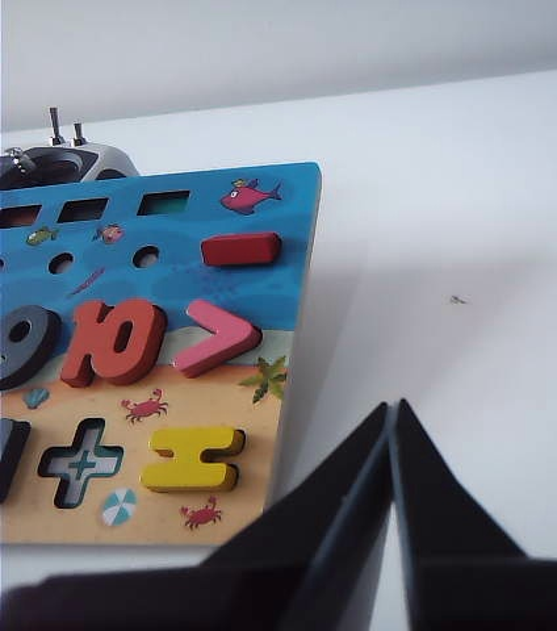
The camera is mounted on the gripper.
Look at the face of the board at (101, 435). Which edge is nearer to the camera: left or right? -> right
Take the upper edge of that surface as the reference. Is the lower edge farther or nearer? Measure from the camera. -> nearer
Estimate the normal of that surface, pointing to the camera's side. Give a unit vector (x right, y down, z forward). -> (-0.34, -0.47, -0.81)
